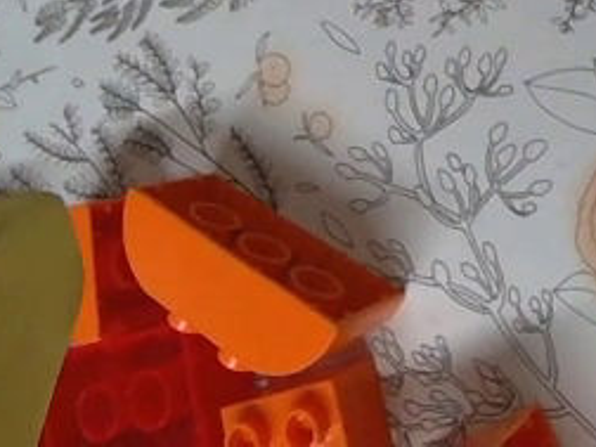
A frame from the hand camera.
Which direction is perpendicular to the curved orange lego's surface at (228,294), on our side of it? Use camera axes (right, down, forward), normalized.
x=-0.55, y=0.14, z=-0.83
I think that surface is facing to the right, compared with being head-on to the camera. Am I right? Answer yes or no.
no
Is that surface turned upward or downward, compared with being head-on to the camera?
down
